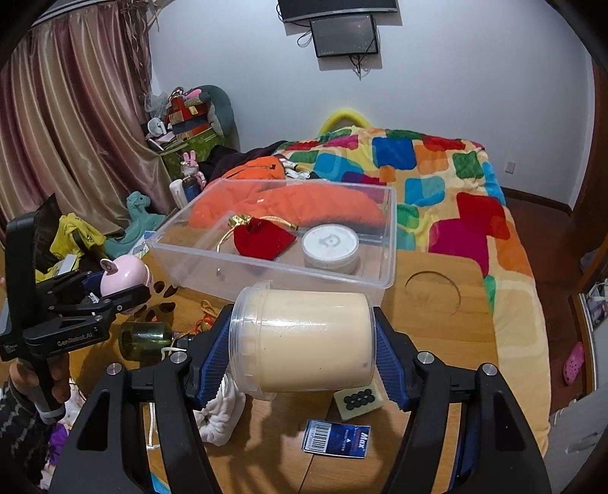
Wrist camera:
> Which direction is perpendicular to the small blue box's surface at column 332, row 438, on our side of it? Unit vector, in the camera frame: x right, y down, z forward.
(0.00, -0.74, -0.67)
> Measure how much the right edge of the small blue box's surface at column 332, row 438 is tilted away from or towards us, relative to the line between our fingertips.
1° towards.
